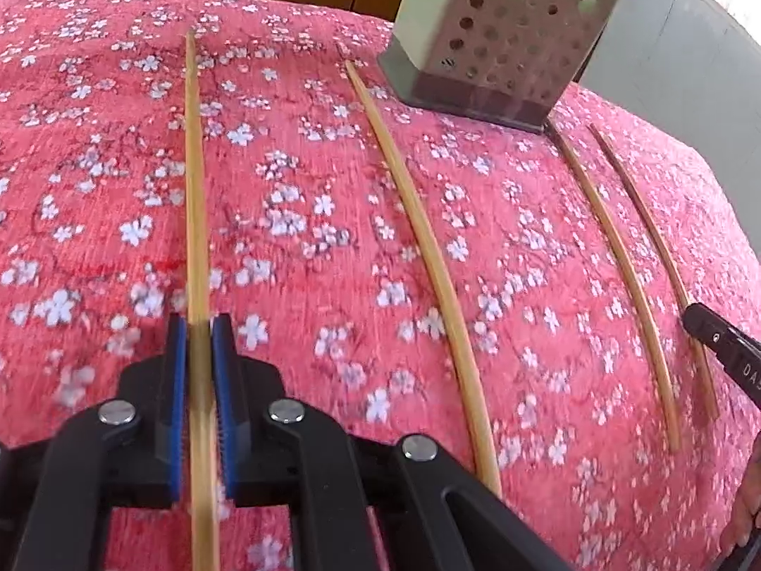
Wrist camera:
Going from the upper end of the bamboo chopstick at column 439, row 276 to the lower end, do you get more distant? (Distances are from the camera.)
No.

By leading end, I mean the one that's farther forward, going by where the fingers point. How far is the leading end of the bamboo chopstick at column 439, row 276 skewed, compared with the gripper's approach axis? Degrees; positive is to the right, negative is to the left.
-1

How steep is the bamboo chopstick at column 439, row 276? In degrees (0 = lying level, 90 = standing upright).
0°.

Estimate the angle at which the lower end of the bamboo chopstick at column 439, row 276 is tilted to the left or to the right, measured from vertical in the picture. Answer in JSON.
{"direction": "right", "degrees": 18}

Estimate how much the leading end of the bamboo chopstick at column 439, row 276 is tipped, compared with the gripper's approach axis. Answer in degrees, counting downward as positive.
-37

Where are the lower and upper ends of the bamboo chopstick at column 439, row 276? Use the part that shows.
column 491, row 501 and column 345, row 62

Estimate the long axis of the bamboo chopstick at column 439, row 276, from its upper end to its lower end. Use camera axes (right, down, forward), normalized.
(0.25, 0.86, -0.44)

